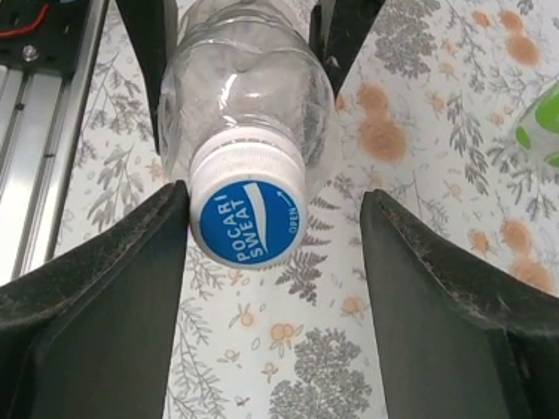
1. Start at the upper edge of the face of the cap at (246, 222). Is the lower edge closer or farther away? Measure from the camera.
farther away
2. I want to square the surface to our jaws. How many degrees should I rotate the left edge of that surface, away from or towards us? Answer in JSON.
{"turn": "away", "degrees": 5}
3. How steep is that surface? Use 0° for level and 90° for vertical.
53°
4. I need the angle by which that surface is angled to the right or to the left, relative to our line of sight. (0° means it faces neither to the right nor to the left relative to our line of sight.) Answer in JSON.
{"direction": "right", "degrees": 2}
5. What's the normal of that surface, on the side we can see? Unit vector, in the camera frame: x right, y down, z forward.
x=0.08, y=0.51, z=-0.86
